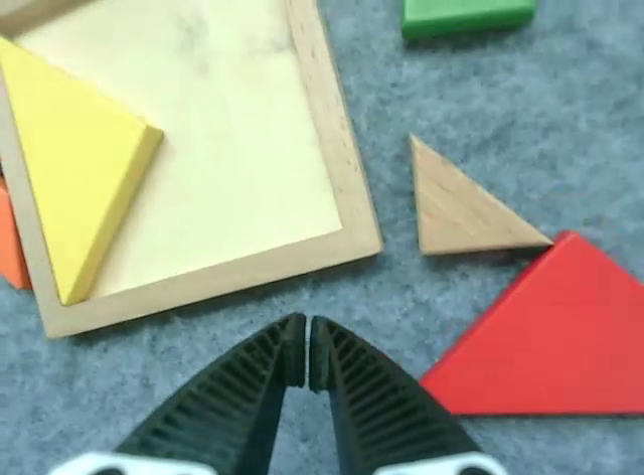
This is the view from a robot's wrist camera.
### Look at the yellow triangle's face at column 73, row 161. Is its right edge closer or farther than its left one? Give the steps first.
Normal (right, down, forward): [-0.27, 0.03, -0.96]
Result: closer

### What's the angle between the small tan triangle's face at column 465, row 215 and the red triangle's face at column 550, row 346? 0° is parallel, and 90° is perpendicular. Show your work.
Normal (right, down, forward): [-0.25, -0.01, -0.97]
Other normal: [-0.24, 0.02, -0.97]
Result: 2 degrees

